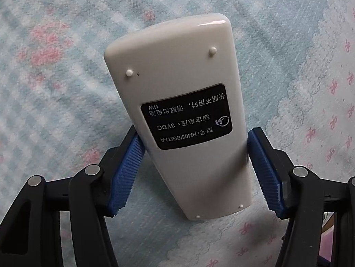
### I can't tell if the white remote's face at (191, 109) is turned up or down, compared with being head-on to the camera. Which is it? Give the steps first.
Normal (right, down, forward): x=0.05, y=0.64, z=-0.77
Result: down

